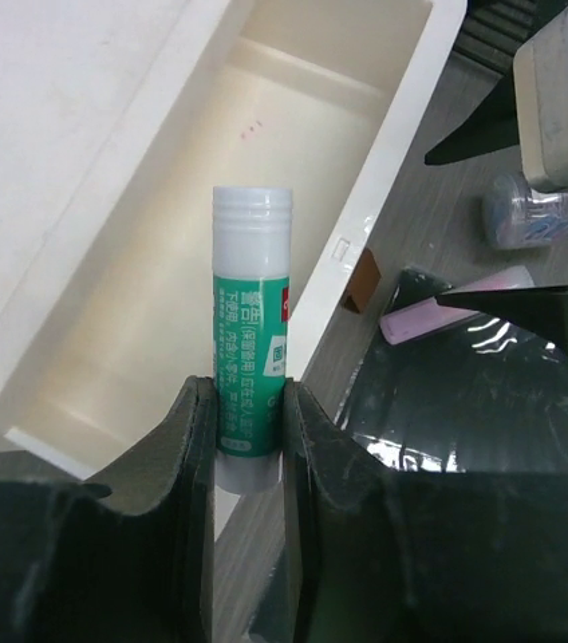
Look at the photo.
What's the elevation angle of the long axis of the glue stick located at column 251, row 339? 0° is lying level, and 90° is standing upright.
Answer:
25 degrees.
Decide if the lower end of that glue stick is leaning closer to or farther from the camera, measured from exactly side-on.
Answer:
Farther from the camera.
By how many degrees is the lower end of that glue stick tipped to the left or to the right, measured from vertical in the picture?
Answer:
To the left by 1 degree.
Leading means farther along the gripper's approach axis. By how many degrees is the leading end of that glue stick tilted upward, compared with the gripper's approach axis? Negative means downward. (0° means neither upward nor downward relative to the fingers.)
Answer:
55
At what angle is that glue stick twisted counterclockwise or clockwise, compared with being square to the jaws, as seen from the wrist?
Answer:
Clockwise by 1 degree.
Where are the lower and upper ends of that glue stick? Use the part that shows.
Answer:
column 248, row 493 and column 254, row 187
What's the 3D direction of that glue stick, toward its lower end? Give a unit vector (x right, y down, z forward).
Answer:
[-0.03, 0.97, 0.25]
